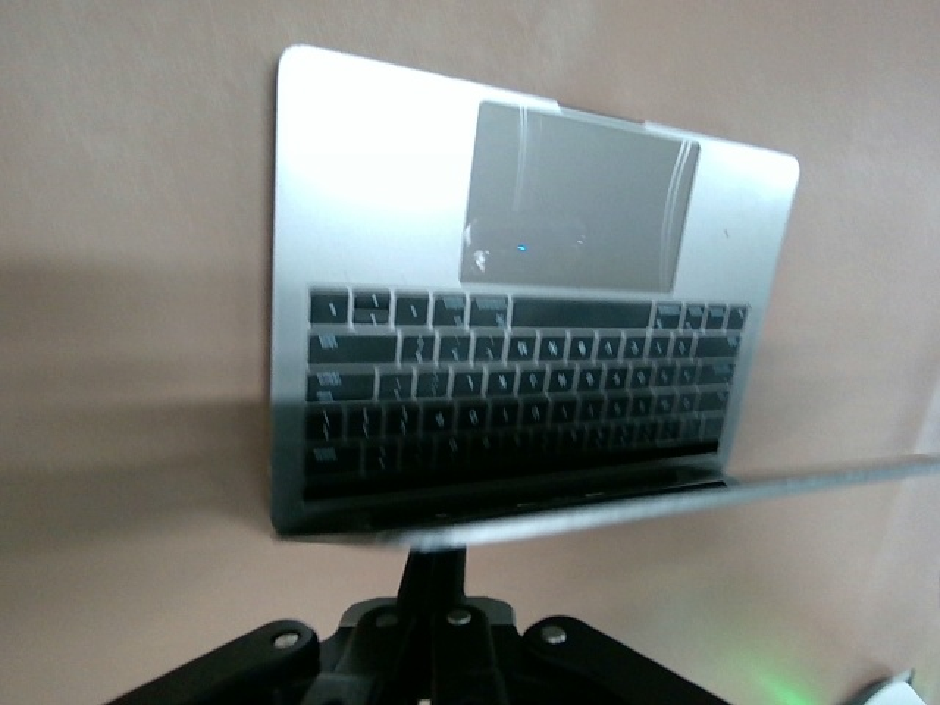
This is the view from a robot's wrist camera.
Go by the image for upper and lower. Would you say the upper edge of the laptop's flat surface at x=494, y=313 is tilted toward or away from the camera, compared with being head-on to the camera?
toward
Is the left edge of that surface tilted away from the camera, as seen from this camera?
no
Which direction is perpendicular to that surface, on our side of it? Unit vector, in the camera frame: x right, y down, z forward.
(0.41, 0.27, -0.87)
